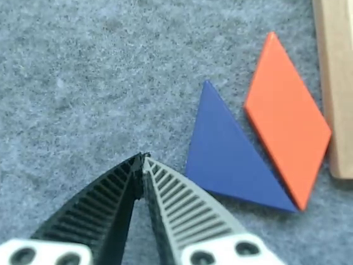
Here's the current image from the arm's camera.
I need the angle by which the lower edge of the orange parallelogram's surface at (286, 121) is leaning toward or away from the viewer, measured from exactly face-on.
toward by 3 degrees

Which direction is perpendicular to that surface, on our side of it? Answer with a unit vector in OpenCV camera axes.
(-0.06, -0.02, -1.00)

